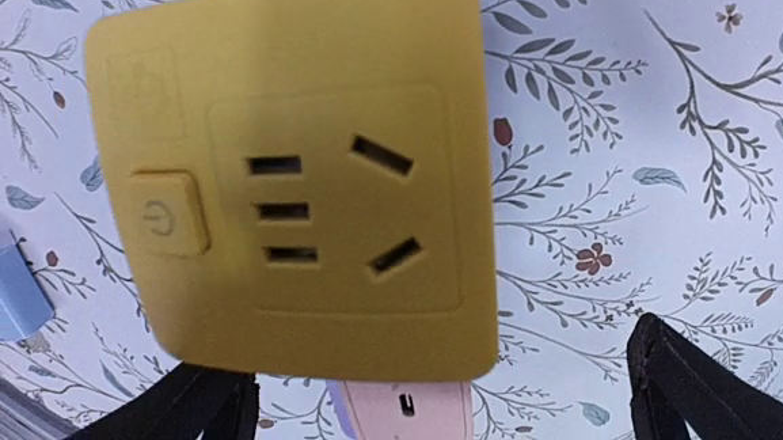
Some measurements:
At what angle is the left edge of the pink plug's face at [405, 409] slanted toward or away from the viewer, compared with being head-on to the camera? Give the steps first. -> Normal (right, down, forward): x=-0.08, y=0.47, z=-0.88
Result: 4° away from the viewer
